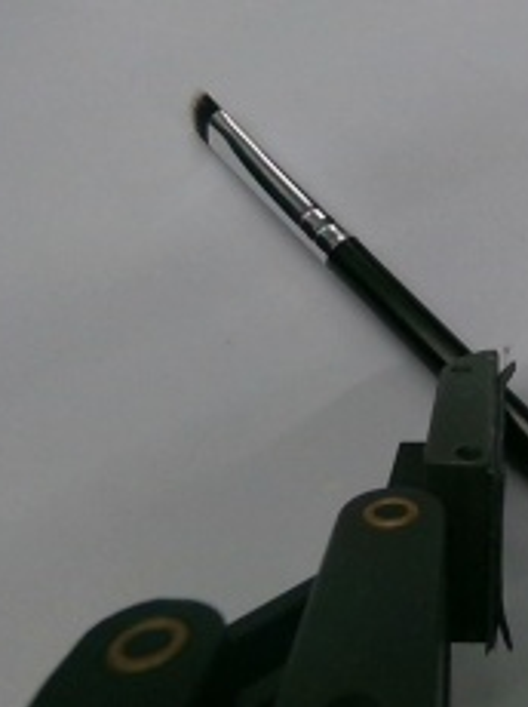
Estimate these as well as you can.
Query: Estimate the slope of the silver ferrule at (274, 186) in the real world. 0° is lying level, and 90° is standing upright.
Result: 1°
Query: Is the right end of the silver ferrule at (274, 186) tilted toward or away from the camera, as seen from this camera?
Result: toward
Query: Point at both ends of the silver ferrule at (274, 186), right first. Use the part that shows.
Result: (336, 247) and (207, 120)
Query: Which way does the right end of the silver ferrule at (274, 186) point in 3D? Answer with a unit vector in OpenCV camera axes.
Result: [0.56, 0.65, -0.51]
